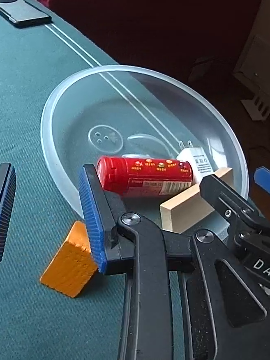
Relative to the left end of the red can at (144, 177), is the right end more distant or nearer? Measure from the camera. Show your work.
Ends: right (193, 177); left (96, 176)
Axis, left to right (right, down, forward): x=0.90, y=0.03, z=0.44
Result: More distant.
